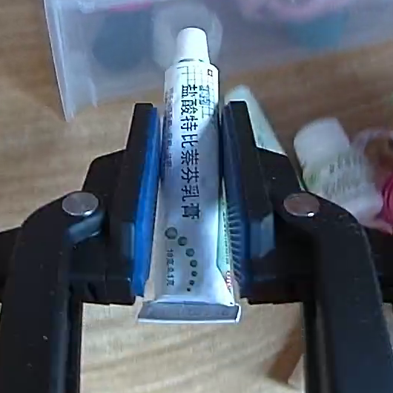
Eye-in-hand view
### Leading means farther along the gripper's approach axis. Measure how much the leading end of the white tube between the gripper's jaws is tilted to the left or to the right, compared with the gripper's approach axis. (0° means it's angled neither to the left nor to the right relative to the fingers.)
to the right by 1°

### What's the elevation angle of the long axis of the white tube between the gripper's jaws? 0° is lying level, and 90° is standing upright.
2°

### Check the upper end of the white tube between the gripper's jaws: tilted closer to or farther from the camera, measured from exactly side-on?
farther from the camera

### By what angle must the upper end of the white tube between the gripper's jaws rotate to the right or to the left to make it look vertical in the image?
turn it to the left by 1°

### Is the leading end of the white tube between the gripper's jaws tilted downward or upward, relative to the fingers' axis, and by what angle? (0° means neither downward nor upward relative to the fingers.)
upward by 27°

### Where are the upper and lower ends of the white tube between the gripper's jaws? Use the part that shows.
(x=192, y=28) and (x=189, y=323)

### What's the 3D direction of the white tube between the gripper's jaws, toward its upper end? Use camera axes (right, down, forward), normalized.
[0.00, -0.92, 0.40]

